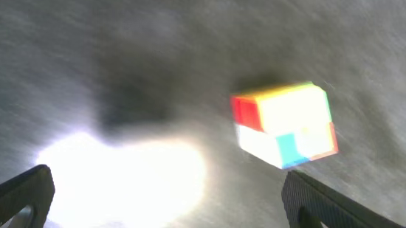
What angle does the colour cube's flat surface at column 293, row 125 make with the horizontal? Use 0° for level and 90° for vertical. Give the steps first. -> Normal (right, down, forward): (0.31, 0.12, -0.94)
Up: (0.29, 0.12, -0.95)
Result: 1°
